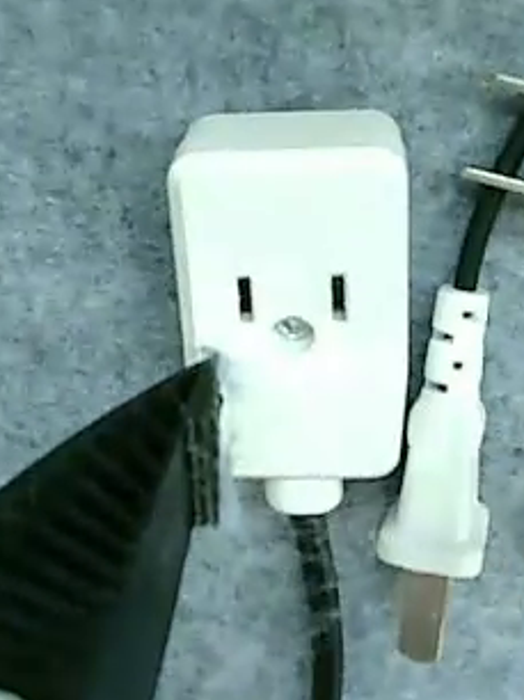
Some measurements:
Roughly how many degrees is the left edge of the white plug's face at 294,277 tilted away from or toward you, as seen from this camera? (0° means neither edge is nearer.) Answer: 3 degrees away
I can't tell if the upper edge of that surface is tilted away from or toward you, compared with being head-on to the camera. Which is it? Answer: toward
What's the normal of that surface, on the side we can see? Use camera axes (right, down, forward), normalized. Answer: x=-0.07, y=0.51, z=-0.86
